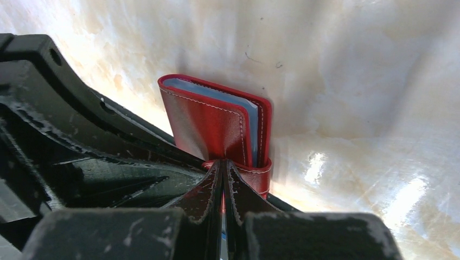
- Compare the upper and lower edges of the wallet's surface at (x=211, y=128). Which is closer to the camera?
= The upper edge
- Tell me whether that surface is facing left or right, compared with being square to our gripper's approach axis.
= Left
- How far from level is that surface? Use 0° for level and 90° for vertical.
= 3°
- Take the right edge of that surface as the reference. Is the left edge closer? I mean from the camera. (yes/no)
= No
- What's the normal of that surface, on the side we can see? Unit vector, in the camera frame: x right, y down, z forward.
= x=-0.56, y=0.50, z=-0.66
